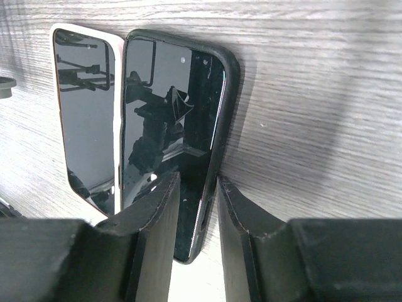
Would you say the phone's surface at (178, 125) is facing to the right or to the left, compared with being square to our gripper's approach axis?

Left.

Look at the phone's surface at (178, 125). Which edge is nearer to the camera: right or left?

The right edge.

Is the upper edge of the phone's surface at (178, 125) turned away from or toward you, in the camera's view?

Toward.

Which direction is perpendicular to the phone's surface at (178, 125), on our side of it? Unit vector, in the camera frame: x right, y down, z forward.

[-0.53, 0.31, -0.79]

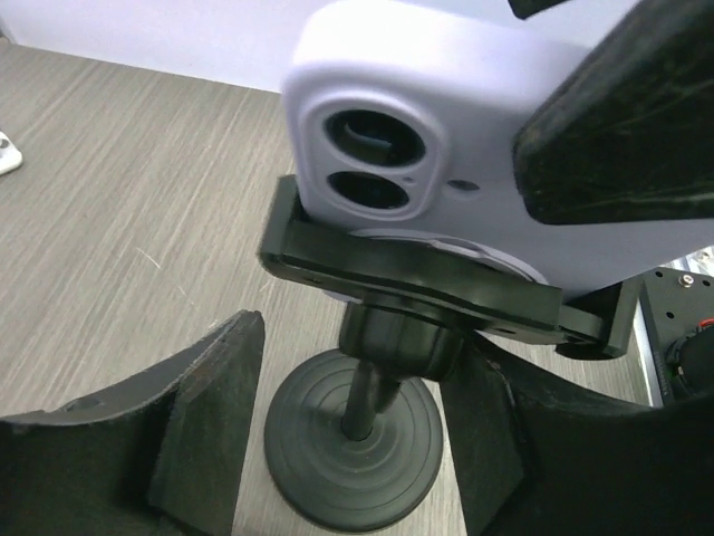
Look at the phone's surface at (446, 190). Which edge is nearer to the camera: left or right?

The right edge.

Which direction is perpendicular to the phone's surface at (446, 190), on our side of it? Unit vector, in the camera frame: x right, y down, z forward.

[-0.21, 0.92, -0.34]

